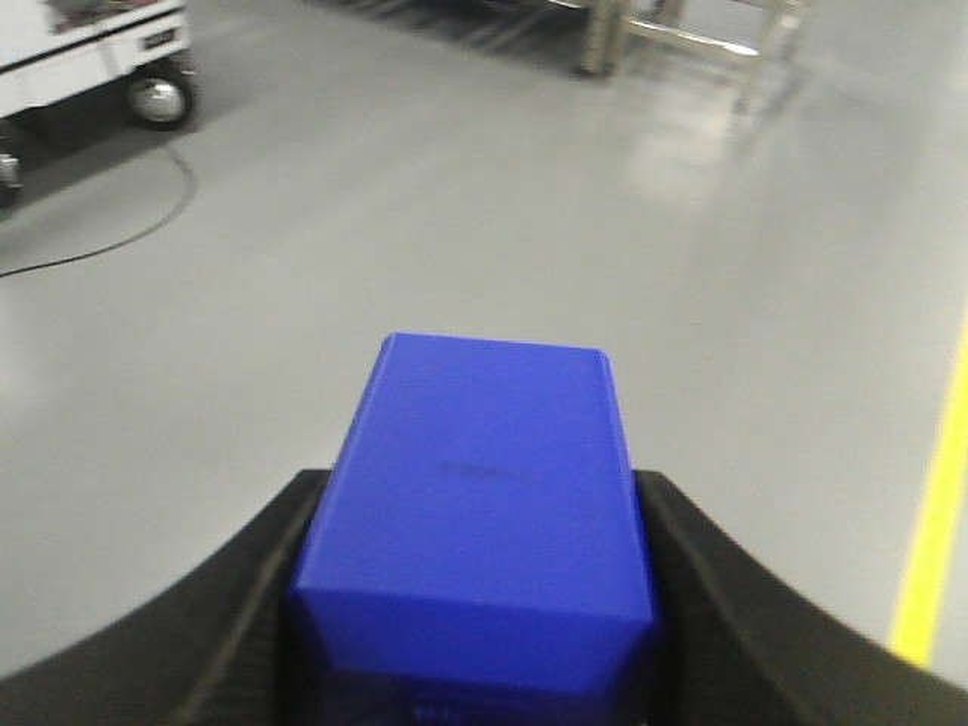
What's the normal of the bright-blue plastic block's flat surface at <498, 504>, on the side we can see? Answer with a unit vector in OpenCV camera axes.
[0.07, -0.88, -0.46]
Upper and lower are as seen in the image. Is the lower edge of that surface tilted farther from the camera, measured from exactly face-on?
no
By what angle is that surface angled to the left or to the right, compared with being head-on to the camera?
7° to the right
